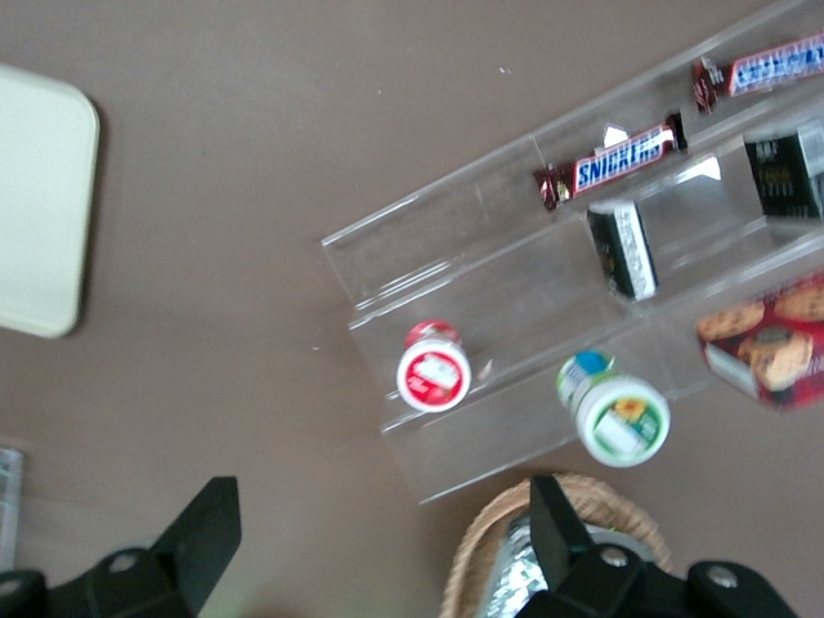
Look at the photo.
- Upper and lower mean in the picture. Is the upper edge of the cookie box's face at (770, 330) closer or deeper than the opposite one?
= deeper
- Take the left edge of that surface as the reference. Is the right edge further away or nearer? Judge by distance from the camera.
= nearer
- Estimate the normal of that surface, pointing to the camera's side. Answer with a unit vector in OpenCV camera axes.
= [-0.46, -0.86, -0.22]
